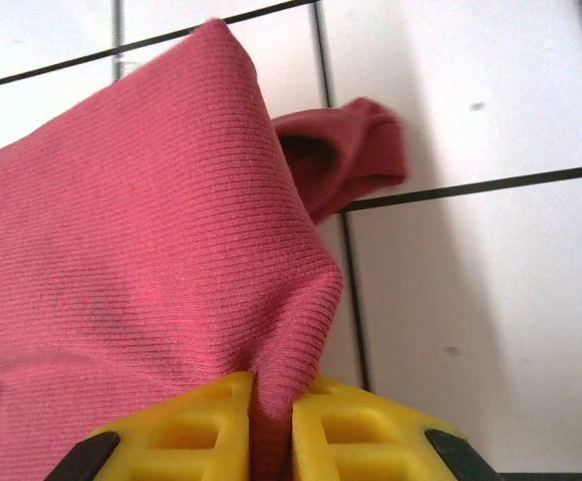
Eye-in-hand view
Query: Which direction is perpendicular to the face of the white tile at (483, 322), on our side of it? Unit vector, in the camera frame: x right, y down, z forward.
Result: x=-0.16, y=-0.19, z=-0.97
